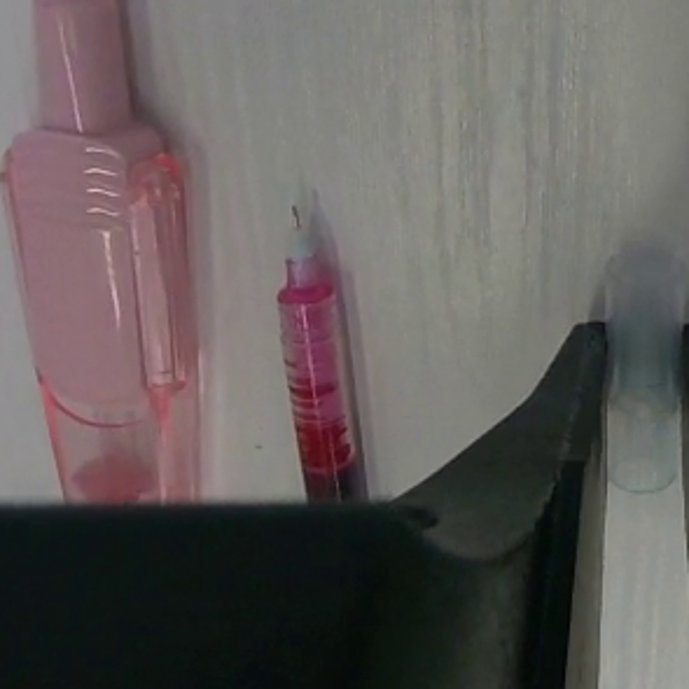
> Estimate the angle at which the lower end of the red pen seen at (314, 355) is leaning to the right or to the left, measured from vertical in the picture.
Right by 7°
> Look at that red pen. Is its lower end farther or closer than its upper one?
Farther
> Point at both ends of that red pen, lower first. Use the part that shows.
(332, 505) and (297, 209)
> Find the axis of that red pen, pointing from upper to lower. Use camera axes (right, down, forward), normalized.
x=0.11, y=0.91, z=0.39
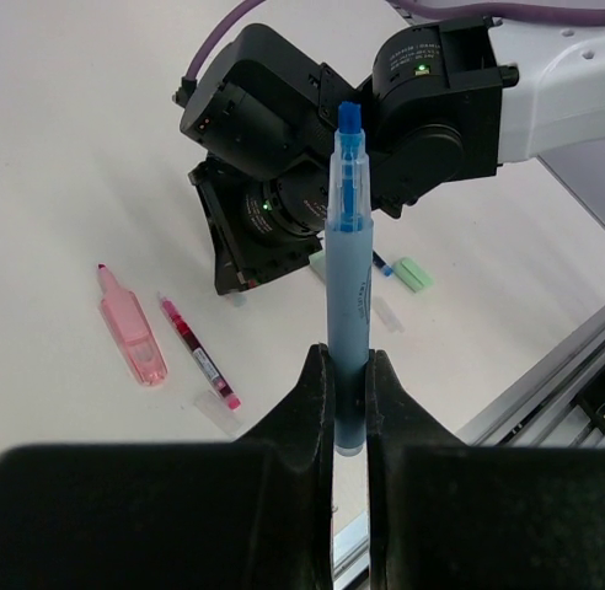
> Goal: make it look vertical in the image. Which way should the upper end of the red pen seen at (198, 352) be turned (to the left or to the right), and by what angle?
Turn it right by 34°
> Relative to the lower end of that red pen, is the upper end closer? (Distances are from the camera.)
Nope
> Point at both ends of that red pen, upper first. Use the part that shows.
(159, 295) and (236, 408)
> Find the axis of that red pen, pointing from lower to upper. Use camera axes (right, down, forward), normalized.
x=-0.58, y=-0.76, z=0.30
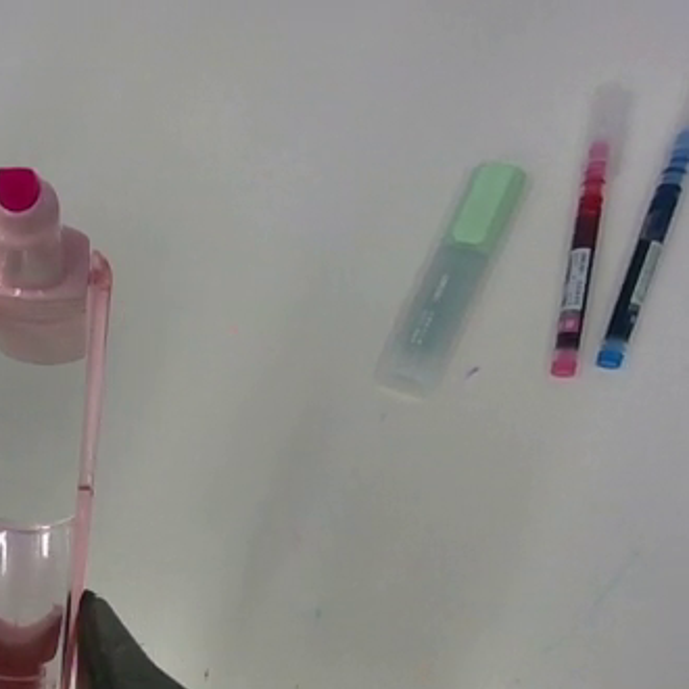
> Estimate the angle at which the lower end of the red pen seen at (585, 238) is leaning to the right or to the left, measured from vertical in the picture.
Left by 11°
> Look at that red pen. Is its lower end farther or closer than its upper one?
Closer
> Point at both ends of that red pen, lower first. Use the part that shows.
(559, 377) and (614, 84)
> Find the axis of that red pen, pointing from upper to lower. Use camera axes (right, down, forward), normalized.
x=-0.17, y=0.90, z=-0.40
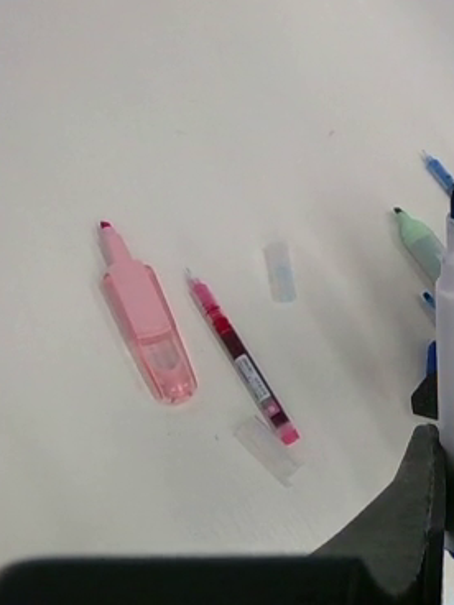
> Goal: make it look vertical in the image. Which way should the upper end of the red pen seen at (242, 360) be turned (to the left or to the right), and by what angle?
Turn it right by 31°
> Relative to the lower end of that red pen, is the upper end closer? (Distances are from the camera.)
Nope
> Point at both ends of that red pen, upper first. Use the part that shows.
(189, 273) and (292, 443)
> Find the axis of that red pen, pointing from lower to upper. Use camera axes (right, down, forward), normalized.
x=-0.45, y=-0.80, z=0.39
